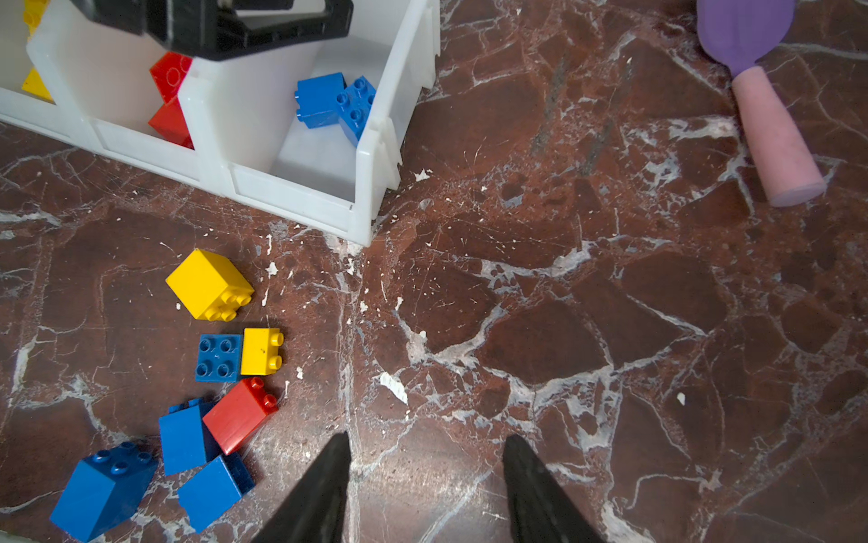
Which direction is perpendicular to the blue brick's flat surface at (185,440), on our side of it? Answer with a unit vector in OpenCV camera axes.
(-0.04, -0.17, -0.98)
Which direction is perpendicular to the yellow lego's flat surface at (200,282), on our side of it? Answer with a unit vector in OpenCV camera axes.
(-0.06, -0.15, -0.99)
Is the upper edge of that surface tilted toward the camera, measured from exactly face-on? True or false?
false
